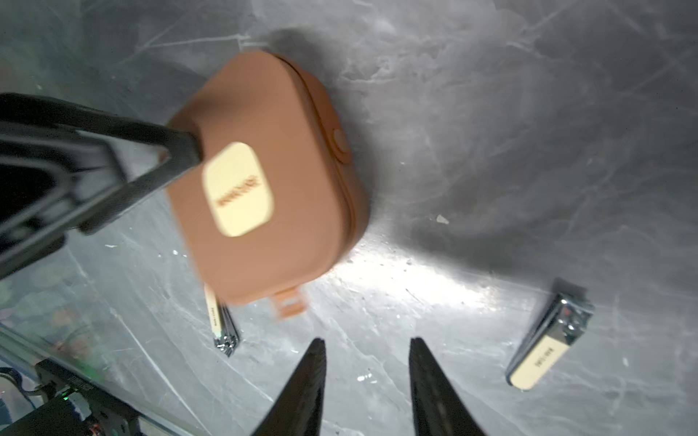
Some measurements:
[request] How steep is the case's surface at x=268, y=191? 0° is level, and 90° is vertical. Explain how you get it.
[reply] Normal (right, down, forward): [-0.37, 0.17, -0.91]
Up: [-0.36, 0.23, -0.91]
Result: 4 degrees
